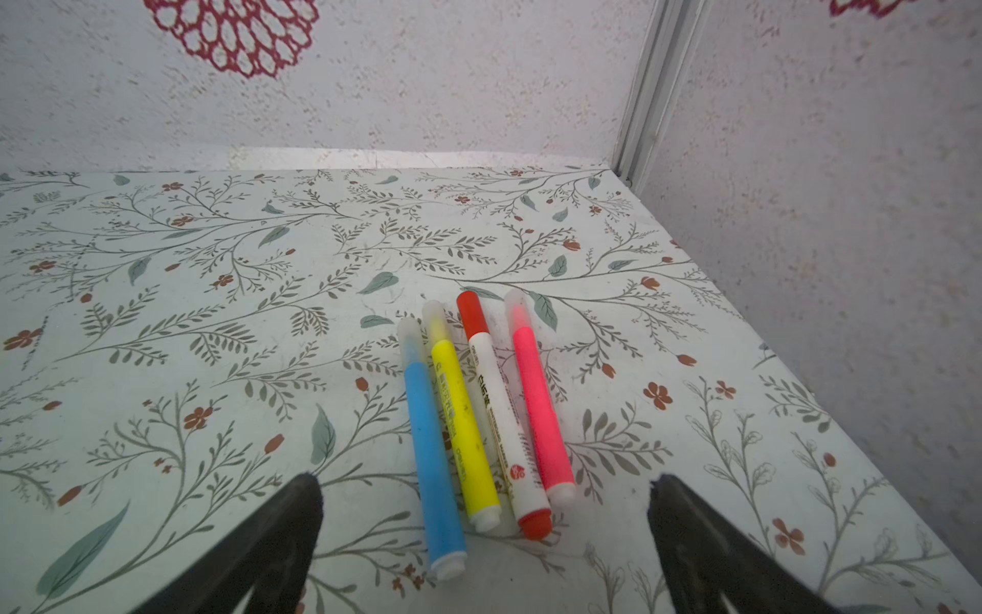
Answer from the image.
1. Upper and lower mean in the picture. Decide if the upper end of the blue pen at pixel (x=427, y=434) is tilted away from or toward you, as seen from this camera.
away
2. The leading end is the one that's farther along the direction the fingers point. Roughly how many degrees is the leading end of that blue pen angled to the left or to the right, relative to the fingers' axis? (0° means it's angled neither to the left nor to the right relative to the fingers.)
17 degrees left
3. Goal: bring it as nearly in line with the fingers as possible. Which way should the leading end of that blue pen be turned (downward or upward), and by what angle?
turn it 15 degrees down
